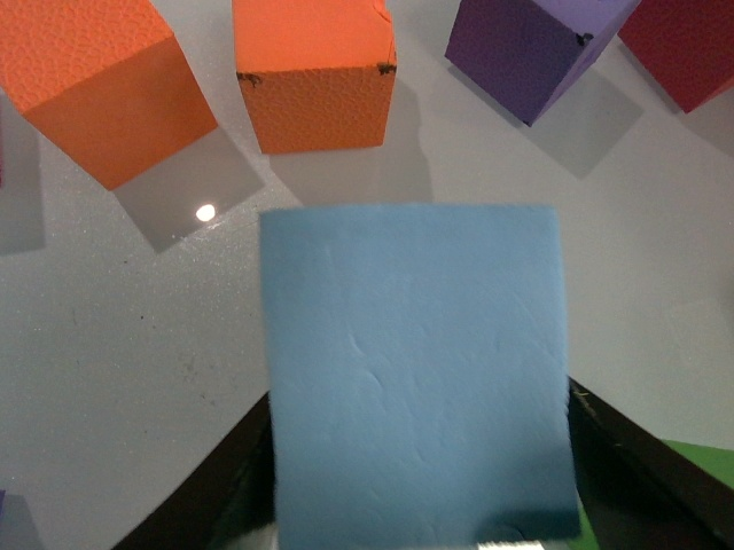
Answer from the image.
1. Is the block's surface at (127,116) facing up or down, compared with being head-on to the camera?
down
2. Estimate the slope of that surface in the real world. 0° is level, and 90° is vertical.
88 deg
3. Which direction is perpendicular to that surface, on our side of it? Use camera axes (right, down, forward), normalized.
[0.60, 0.79, -0.14]
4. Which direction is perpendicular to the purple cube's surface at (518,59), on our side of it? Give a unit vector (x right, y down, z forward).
[-0.68, 0.71, -0.19]
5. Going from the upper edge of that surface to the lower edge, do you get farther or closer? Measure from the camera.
farther
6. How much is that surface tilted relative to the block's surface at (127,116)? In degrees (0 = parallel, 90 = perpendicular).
80 deg
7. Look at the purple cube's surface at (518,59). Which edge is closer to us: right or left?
right
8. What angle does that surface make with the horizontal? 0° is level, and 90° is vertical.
88 deg
